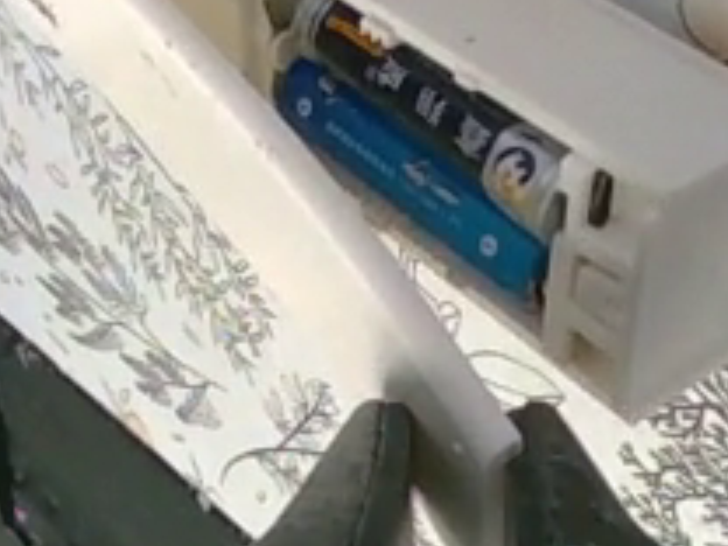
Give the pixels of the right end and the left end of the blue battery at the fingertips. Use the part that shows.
(x=549, y=283) and (x=279, y=78)
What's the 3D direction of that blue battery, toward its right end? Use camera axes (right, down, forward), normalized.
(0.67, 0.55, -0.51)
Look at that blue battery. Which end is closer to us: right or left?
the right end
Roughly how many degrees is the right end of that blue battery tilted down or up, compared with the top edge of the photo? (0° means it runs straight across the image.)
down by 37 degrees
